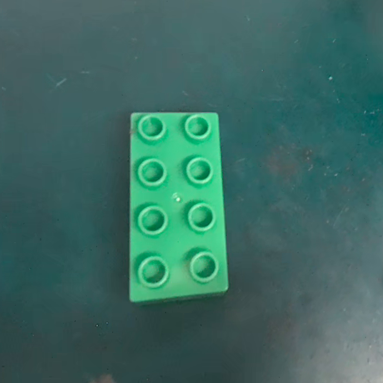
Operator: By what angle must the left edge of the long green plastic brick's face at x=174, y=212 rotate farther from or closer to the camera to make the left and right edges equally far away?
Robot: Turn it closer to the camera by 4°.
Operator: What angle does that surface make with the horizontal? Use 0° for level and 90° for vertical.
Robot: 1°.
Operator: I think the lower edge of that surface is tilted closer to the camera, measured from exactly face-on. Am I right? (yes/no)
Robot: Yes.
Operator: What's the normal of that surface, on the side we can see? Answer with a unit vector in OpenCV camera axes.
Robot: (-0.04, -0.31, -0.95)
